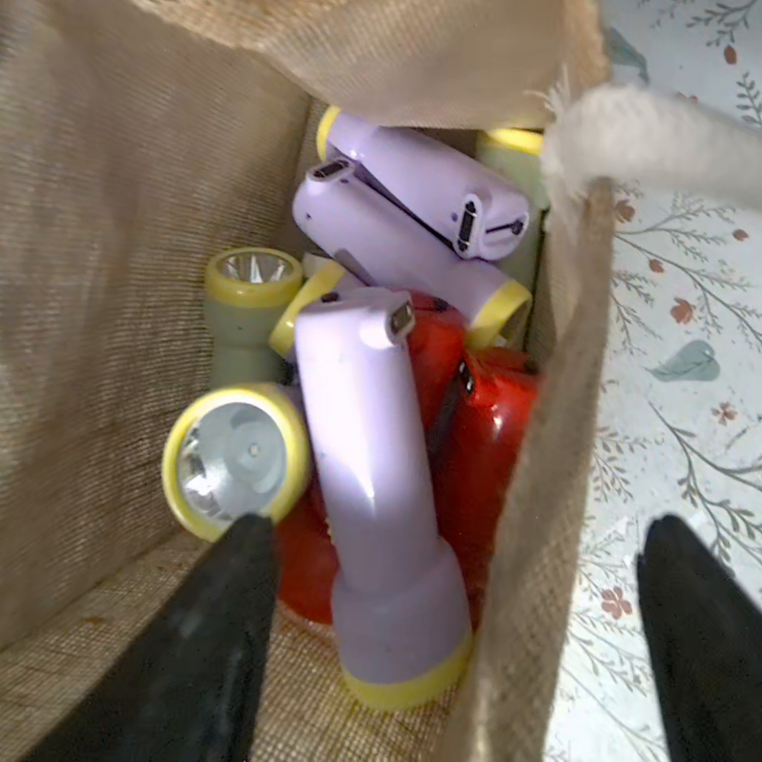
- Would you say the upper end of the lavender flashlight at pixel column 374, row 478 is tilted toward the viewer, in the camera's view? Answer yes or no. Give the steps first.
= Ends: upper column 344, row 291; lower column 411, row 708
Axis, lower to upper (right, down, forward): (-0.19, -0.95, -0.25)
Result: Yes.
